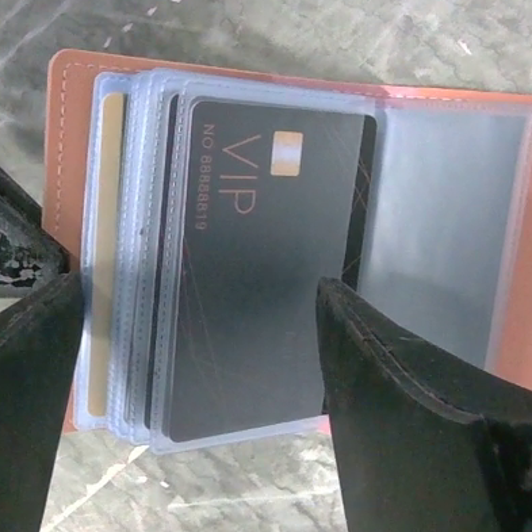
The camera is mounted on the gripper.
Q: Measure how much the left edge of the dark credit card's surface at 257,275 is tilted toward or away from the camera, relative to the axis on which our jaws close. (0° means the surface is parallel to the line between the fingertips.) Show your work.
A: Normal (right, down, forward): (0.46, 0.27, -0.85)
Line between the fingertips: (1.00, 0.00, 0.07)
Result: 23 degrees toward the camera
